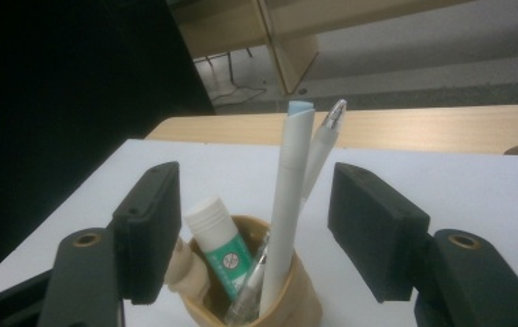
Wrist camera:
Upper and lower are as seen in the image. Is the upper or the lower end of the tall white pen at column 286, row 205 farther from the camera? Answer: The lower end
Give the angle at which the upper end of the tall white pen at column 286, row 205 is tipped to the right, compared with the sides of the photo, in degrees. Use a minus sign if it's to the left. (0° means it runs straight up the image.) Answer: 8
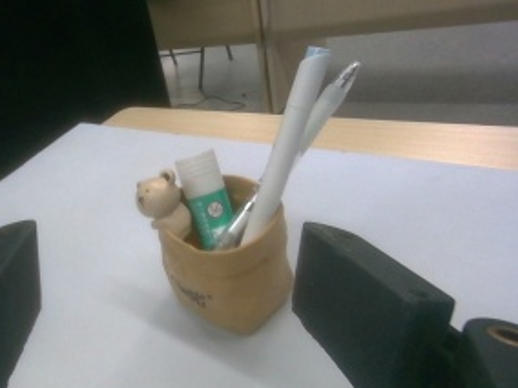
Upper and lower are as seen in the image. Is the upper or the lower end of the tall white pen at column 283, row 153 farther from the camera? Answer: The lower end
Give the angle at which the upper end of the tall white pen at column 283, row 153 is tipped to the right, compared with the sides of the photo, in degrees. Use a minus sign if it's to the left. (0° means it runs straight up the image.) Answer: 20
